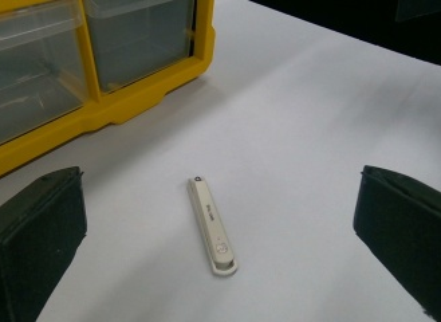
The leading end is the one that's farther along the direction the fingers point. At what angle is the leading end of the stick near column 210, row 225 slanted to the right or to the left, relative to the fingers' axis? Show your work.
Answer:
Ends: upper column 193, row 177; lower column 228, row 275
Axis, lower to upper (right, down, forward): [-0.33, -0.73, 0.59]
Fingers: [-0.10, -0.30, 0.95]
Result: To the left by 18 deg
